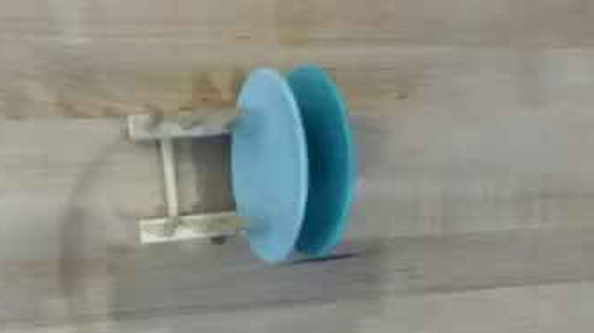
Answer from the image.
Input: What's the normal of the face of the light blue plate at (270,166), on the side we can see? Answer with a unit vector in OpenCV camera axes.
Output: x=-0.91, y=0.03, z=-0.41
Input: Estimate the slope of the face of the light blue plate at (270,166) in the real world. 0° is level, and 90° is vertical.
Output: 83 degrees
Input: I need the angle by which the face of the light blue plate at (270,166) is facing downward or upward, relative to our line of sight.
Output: 5 degrees down
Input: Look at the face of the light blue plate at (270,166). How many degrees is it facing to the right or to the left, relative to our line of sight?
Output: 68 degrees left
